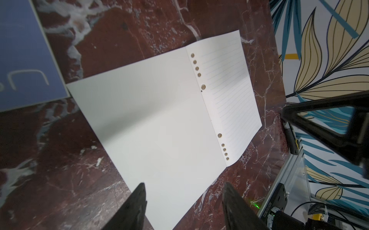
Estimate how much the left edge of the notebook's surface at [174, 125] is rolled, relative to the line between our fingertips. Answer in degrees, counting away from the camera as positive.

-34

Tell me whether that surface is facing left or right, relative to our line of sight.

Right

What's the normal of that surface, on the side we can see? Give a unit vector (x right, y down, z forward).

(0.56, 0.01, -0.83)

